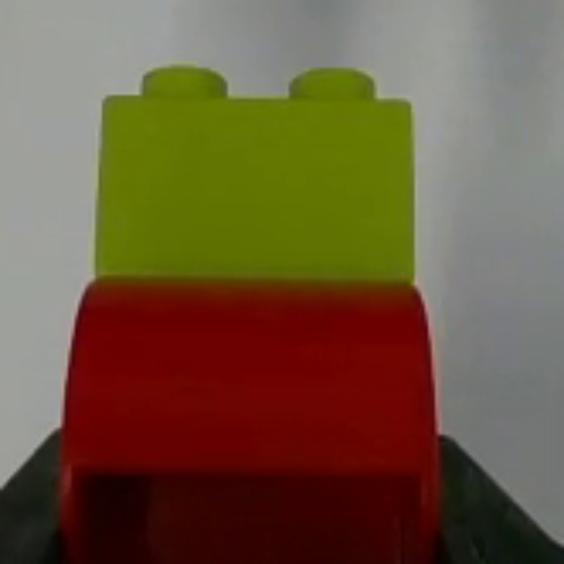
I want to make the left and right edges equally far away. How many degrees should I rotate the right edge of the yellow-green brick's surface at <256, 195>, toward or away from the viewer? turn it 1° away from the viewer
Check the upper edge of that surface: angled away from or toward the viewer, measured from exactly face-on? away
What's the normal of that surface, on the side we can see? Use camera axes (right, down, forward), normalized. [0.00, -0.20, -0.98]
